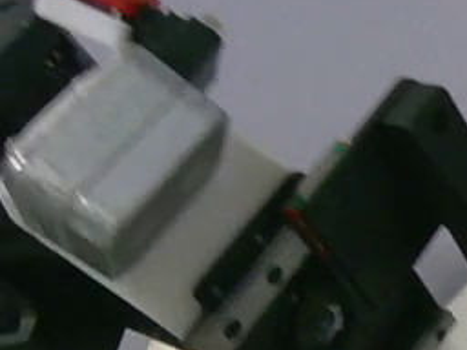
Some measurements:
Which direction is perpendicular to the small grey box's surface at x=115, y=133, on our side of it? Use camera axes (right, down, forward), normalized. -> x=0.05, y=-0.35, z=-0.94
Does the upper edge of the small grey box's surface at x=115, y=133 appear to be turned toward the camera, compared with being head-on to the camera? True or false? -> false
